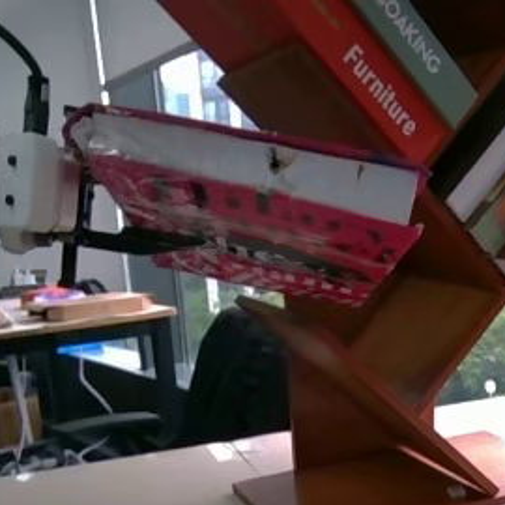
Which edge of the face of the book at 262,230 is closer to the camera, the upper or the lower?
the upper edge
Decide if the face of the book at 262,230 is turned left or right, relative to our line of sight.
left
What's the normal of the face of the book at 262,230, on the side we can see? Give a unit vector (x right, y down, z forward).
(-0.29, 0.90, -0.33)
